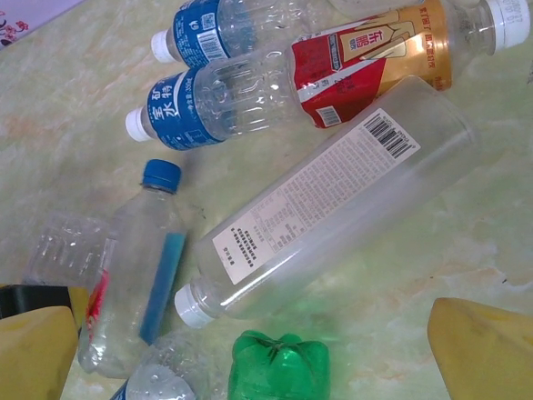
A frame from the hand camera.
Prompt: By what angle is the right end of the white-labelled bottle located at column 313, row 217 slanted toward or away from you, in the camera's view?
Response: 8 degrees toward me

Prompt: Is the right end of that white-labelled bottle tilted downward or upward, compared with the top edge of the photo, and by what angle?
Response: 38 degrees upward

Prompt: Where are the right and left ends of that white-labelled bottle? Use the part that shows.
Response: column 455, row 107 and column 182, row 317

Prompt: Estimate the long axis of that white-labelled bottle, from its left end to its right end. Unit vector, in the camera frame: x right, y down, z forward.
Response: x=0.76, y=-0.62, z=-0.18

